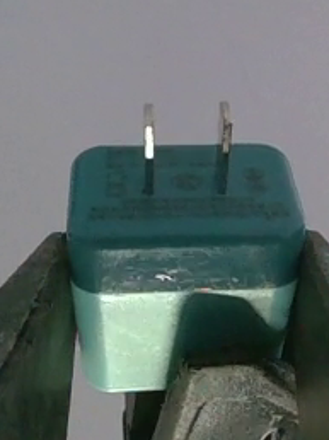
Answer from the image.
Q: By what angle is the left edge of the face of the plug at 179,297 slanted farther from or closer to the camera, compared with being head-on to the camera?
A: closer to the camera by 5°
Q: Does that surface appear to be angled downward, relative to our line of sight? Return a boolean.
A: true
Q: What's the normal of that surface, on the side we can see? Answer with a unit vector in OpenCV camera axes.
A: x=0.04, y=0.64, z=-0.76
